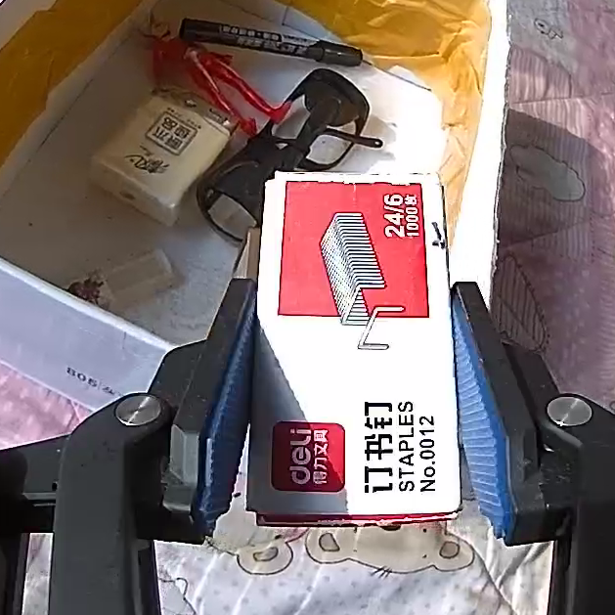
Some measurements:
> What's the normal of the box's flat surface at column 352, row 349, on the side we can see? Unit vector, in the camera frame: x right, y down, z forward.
x=-0.03, y=-0.31, z=-0.95
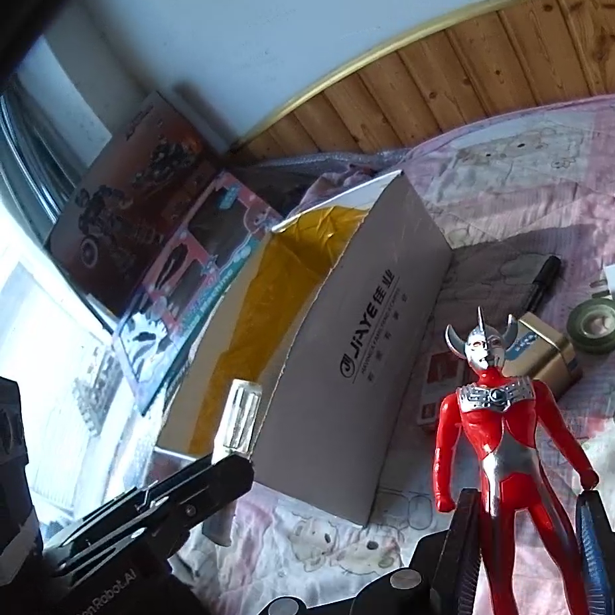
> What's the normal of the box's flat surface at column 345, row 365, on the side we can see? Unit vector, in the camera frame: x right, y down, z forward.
x=0.62, y=-0.14, z=-0.77
